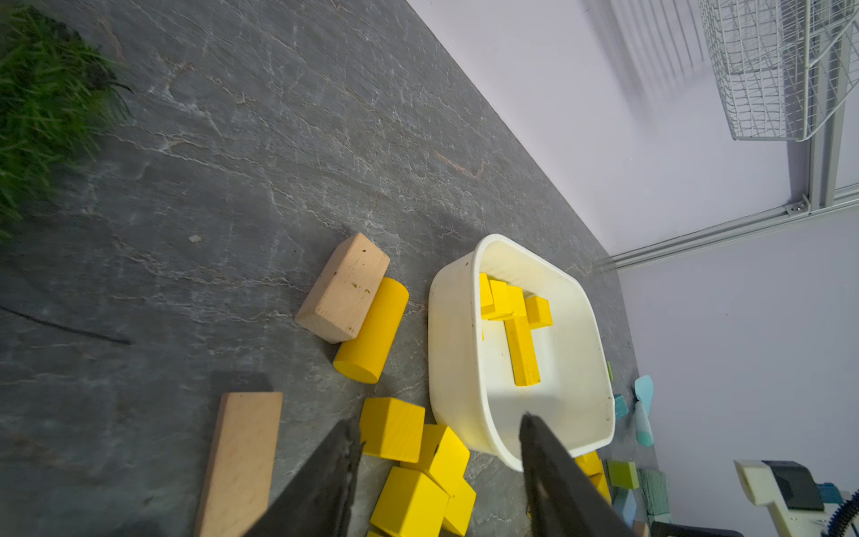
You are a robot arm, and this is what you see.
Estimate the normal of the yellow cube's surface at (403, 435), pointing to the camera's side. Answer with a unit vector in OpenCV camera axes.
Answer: (0.70, -0.28, -0.66)
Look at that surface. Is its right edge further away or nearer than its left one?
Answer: Further away
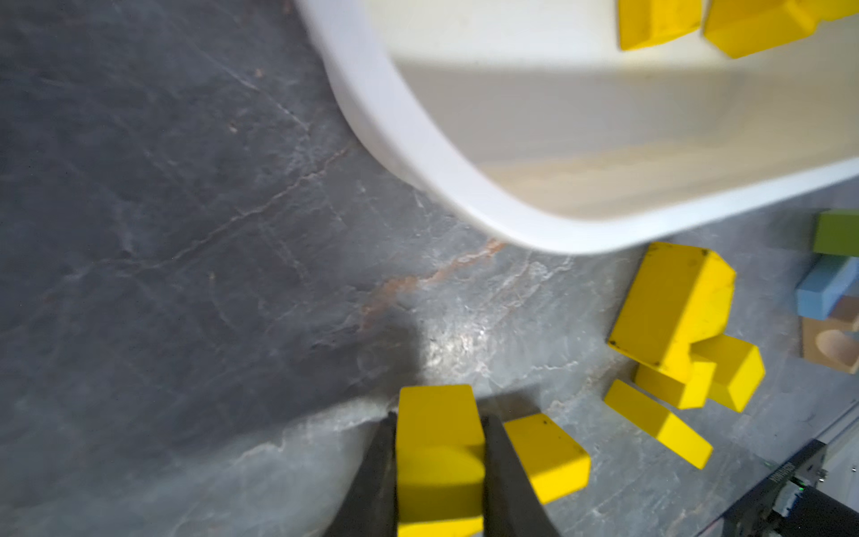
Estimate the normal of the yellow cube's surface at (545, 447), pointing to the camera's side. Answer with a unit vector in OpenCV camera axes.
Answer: (0.03, -0.97, -0.23)
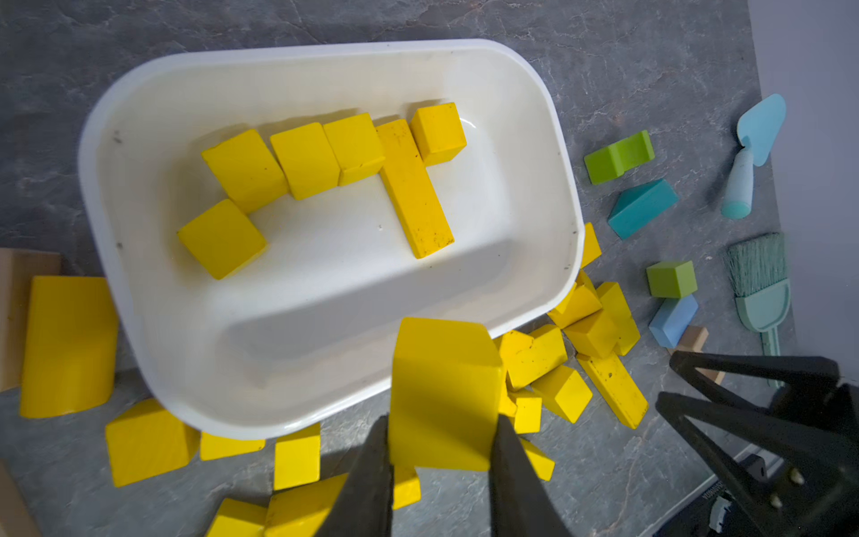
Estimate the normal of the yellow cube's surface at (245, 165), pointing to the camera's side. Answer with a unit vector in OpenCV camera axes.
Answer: (0.39, 0.10, -0.92)
